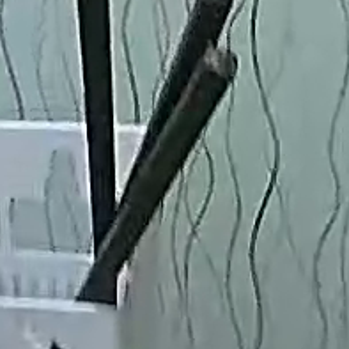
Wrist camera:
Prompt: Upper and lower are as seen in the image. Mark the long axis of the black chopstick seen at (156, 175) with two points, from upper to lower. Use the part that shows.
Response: (226, 45) and (85, 304)

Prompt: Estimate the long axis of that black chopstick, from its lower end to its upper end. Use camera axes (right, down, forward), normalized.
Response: x=0.34, y=-0.60, z=-0.73

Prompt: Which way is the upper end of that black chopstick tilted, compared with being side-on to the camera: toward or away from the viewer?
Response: toward

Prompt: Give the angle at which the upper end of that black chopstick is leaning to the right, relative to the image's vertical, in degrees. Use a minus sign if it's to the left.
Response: 29

